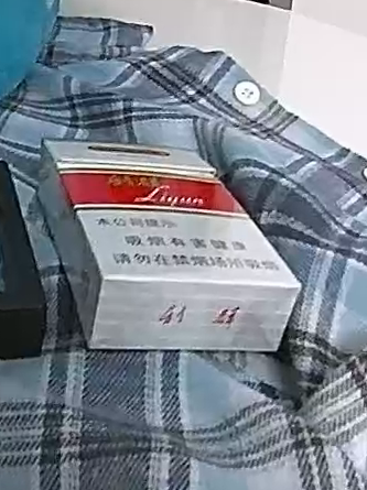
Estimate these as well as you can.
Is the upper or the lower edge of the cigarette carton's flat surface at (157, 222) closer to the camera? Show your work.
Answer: Normal (right, down, forward): [0.21, -0.86, -0.47]
Result: the lower edge
